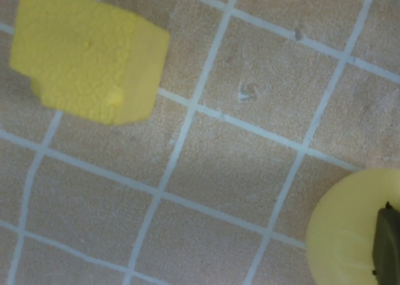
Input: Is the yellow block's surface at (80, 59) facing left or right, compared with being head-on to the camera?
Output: Left.
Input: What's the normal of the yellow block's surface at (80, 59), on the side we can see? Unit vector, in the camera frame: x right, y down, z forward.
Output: x=-0.17, y=0.17, z=-0.97
